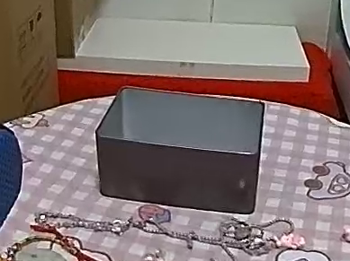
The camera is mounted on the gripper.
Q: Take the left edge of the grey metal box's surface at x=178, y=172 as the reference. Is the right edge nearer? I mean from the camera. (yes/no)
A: Yes
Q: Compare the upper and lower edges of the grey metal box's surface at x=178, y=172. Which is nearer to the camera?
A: Upper
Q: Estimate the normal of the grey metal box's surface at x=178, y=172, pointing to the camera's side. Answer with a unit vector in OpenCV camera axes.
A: x=-0.17, y=0.53, z=-0.83
